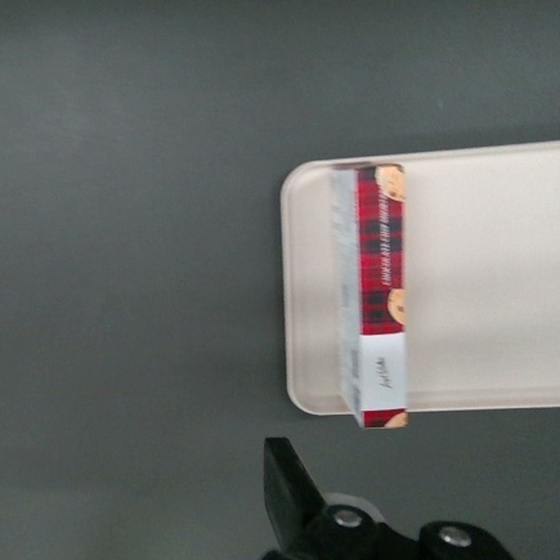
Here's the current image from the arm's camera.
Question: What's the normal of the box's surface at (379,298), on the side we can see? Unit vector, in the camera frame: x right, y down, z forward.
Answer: [0.13, 0.21, -0.97]

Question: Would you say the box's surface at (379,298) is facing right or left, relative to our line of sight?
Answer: Right.

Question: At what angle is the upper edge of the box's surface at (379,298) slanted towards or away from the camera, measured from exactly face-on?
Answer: Towards the camera by 15°.

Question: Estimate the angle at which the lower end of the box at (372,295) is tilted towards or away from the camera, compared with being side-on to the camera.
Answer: Away from the camera by 16°.

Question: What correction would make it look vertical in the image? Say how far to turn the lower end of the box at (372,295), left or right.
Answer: Turn it left by 1°.

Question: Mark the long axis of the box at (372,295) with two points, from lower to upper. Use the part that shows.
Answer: (373,427) and (369,165)

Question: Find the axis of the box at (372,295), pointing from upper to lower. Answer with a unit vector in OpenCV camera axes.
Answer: [0.05, 0.97, 0.23]

